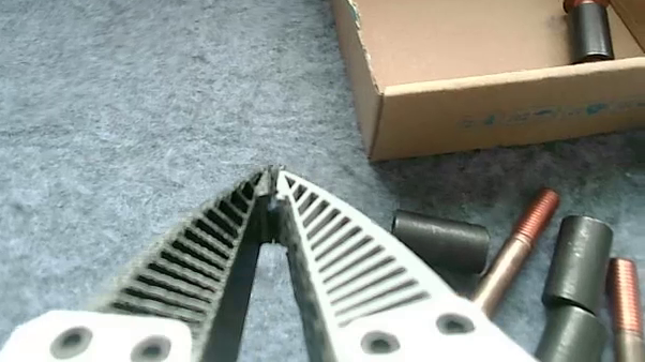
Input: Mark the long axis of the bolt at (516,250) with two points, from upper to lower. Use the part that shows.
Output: (553,190) and (478,311)
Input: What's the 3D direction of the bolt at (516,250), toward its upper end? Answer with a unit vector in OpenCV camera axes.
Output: (0.64, -0.65, 0.41)
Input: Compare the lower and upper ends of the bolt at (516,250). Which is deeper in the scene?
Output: Upper.
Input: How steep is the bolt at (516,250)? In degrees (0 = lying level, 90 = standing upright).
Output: 6 degrees.
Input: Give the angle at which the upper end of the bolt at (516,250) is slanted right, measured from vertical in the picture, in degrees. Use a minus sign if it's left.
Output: 32
